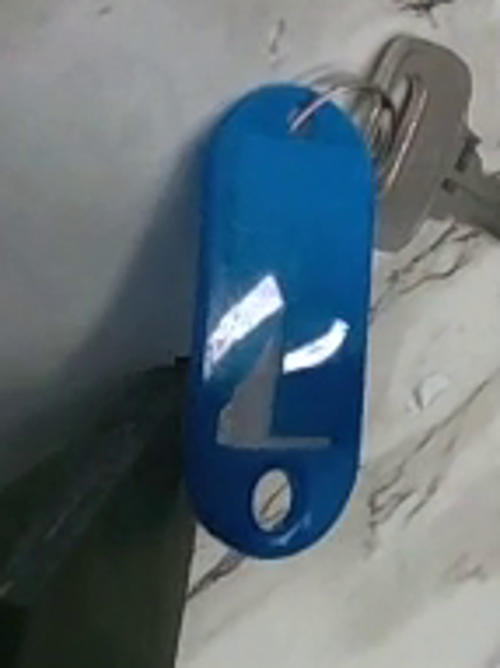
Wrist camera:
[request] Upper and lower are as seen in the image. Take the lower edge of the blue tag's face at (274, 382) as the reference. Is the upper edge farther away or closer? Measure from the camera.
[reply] Closer
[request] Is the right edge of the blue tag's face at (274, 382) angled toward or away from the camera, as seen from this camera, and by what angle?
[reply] 33 degrees away
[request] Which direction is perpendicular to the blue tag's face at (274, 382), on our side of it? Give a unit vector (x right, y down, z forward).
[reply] x=0.52, y=0.16, z=-0.84
